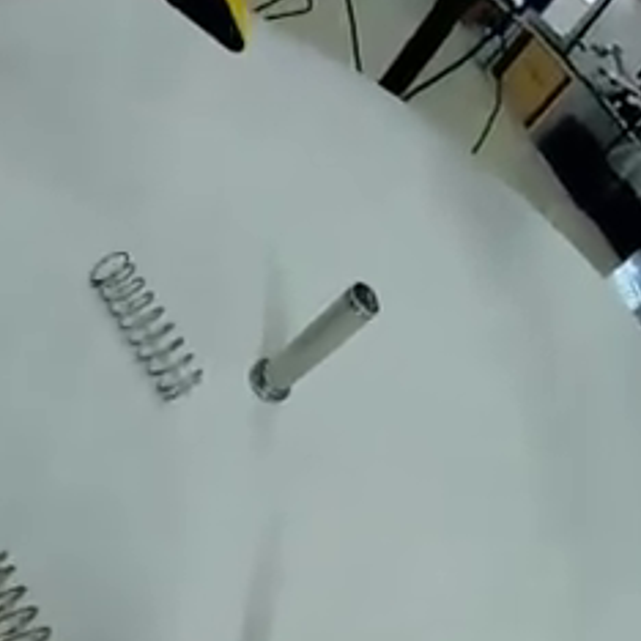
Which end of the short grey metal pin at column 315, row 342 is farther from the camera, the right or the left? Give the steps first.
Ends: right column 374, row 292; left column 255, row 392
Axis, left to right (right, down, forward): x=0.61, y=-0.52, z=-0.60
Result: left

